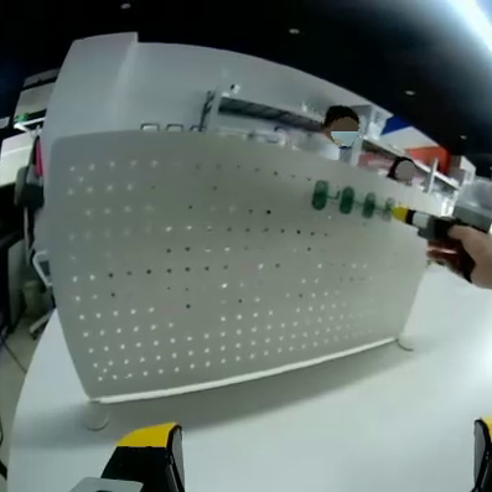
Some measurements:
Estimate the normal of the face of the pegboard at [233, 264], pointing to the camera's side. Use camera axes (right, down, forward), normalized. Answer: (0.32, 0.26, -0.91)
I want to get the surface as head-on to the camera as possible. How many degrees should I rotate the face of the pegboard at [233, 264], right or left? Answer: turn it 18° left
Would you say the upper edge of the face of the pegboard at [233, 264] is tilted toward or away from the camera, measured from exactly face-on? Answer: toward the camera
